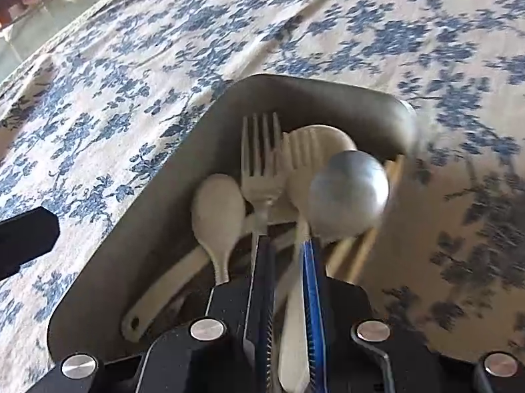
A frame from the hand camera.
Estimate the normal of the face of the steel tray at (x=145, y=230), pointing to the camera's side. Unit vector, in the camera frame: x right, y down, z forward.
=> [0.82, 0.21, -0.53]
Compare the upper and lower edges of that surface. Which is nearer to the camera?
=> Upper.
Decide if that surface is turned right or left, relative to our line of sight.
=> Right.
